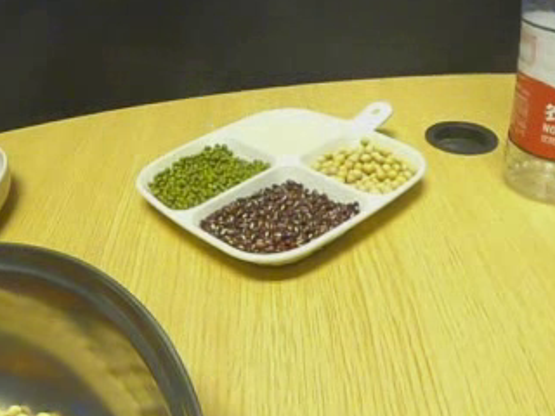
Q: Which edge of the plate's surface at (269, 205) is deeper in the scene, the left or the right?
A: The left edge
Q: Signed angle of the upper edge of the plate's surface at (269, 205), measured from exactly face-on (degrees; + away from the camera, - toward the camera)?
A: 55
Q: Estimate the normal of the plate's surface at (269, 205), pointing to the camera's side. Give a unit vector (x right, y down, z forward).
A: x=-0.15, y=-0.81, z=-0.57
